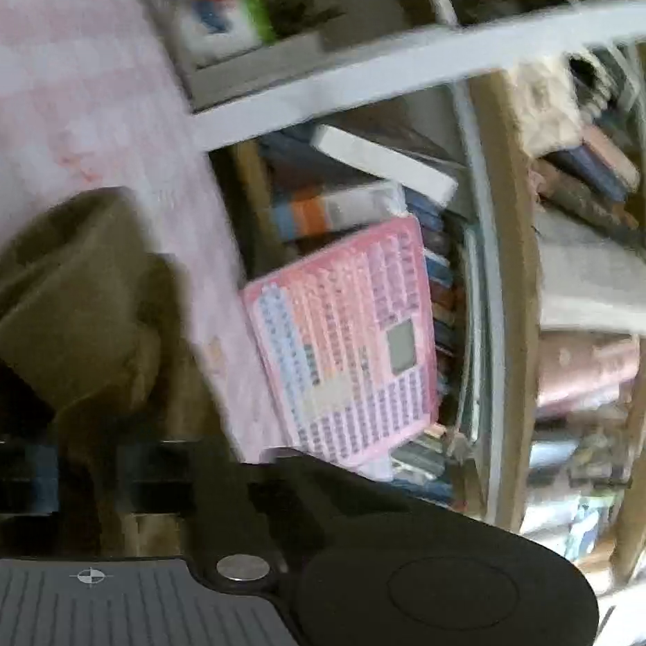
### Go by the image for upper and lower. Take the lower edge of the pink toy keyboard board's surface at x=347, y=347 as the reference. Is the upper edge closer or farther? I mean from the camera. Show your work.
Normal (right, down, forward): [0.44, 0.41, -0.80]
Result: closer

